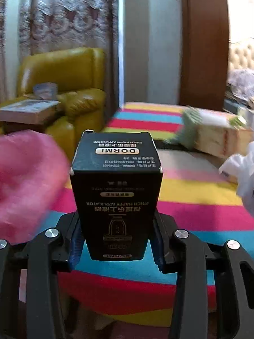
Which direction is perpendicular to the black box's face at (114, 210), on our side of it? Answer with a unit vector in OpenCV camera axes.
[0.06, 0.58, -0.81]
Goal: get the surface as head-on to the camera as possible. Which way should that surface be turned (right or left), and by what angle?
0 deg
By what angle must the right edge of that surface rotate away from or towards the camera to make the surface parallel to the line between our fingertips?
Turn it towards the camera by 1 deg
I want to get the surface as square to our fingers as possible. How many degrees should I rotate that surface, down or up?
Turn it up by 16 deg
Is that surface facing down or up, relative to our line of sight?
Down
